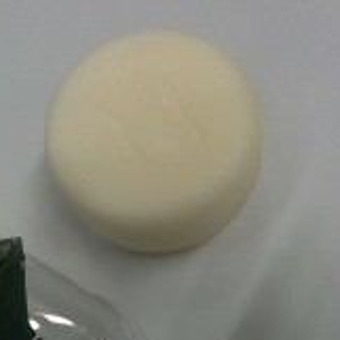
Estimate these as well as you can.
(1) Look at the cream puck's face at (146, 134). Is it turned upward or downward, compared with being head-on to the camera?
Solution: up
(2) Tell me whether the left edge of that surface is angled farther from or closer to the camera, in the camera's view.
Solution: farther
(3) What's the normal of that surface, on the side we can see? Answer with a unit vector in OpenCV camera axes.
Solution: (-0.09, -0.36, -0.93)
